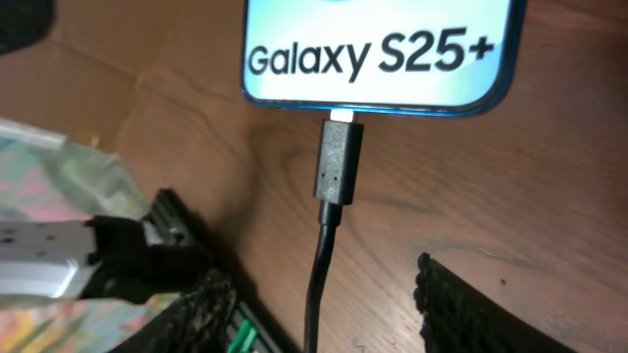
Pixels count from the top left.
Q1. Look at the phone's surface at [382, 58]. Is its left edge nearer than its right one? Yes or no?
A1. No.

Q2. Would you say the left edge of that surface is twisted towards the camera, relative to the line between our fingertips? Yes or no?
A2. No.

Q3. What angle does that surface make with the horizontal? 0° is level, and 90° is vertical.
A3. 22 degrees.

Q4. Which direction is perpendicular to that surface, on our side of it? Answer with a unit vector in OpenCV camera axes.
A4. (-0.49, 0.13, -0.86)

